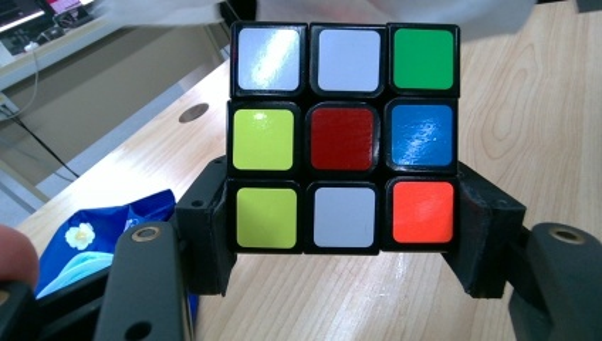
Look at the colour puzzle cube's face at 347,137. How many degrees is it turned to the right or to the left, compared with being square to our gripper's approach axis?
0°.
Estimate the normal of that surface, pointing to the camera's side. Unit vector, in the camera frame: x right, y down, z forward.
x=0.00, y=0.06, z=-1.00
